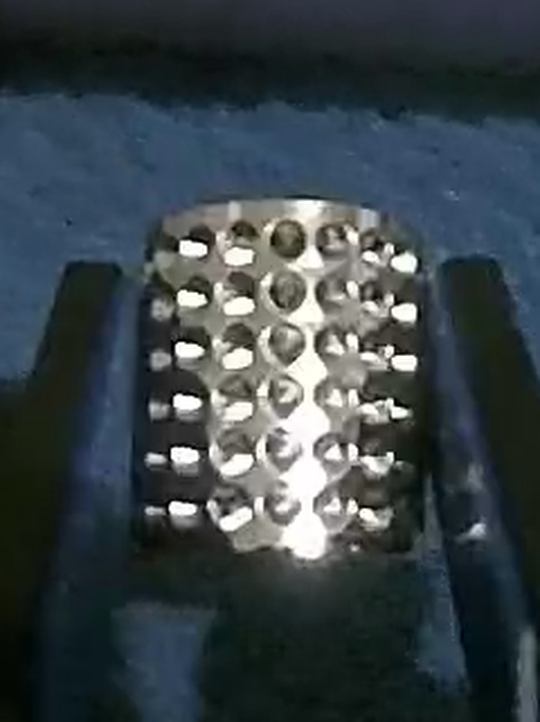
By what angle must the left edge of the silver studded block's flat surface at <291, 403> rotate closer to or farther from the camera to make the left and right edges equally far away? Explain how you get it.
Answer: Normal (right, down, forward): x=0.07, y=0.01, z=-1.00
Result: Turn it farther from the camera by 5 degrees.
